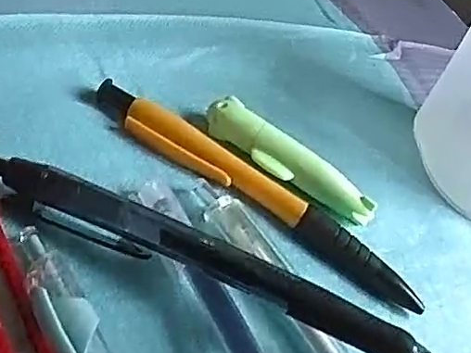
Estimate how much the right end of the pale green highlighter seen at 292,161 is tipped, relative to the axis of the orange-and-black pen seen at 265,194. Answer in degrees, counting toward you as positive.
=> -1
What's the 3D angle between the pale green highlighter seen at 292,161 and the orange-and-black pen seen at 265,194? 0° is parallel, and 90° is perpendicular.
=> 1 degree
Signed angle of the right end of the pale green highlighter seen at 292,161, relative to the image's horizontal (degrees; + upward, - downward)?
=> -35
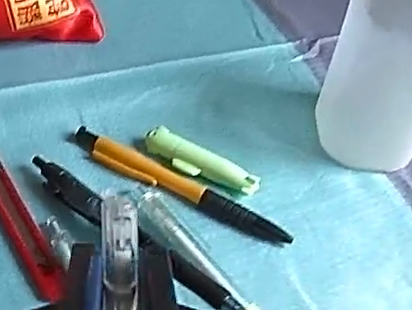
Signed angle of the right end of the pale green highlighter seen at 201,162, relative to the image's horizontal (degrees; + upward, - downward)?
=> -24
